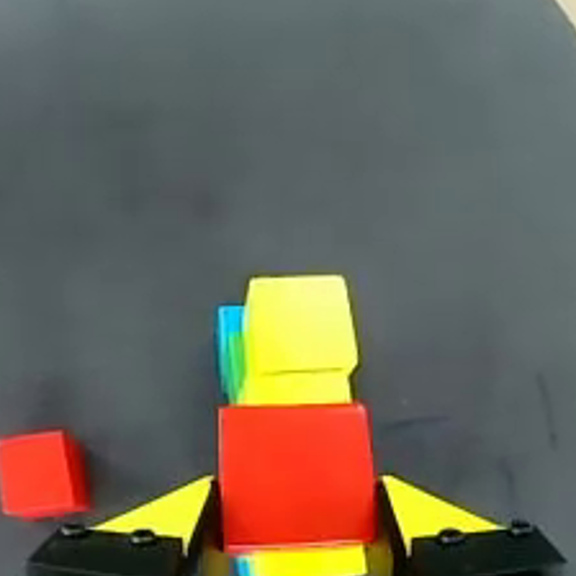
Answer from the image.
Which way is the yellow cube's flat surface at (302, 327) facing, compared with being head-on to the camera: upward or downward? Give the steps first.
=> Normal (right, down, forward): [0.11, -0.45, -0.88]
Result: up
